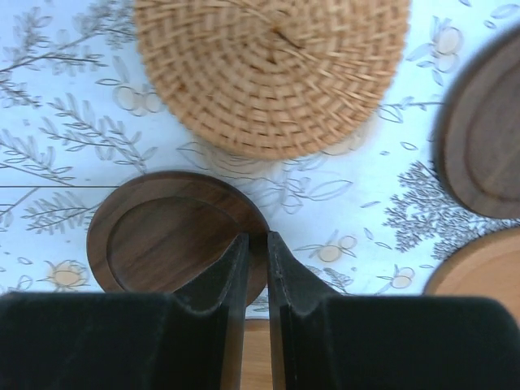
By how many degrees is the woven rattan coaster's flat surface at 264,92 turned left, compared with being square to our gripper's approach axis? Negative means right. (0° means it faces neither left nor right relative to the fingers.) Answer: -3
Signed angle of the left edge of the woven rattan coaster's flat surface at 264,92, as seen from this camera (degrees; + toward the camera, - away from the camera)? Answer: 3
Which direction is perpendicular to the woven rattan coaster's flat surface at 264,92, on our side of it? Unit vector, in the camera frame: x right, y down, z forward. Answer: [0.03, 0.41, -0.91]
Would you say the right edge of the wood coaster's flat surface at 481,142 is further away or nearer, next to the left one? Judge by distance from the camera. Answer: Further away.
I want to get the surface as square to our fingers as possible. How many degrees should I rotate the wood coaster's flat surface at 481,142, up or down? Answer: Turn it 25 degrees down.
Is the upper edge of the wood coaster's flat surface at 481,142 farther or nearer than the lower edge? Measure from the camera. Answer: Nearer.
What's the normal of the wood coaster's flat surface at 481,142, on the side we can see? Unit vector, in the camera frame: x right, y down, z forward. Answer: [0.08, 0.41, -0.91]
